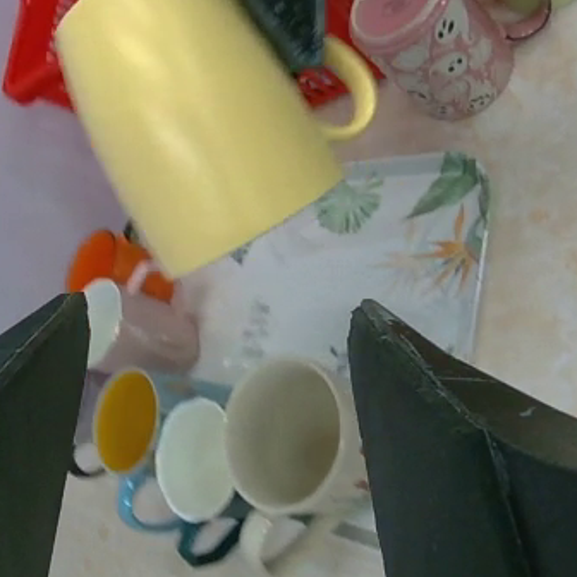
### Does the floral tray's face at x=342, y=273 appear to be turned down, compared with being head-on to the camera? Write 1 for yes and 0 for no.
0

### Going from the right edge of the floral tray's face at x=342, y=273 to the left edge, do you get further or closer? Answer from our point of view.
Further.

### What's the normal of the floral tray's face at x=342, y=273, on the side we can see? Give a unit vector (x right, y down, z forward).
[-0.59, -0.28, -0.75]

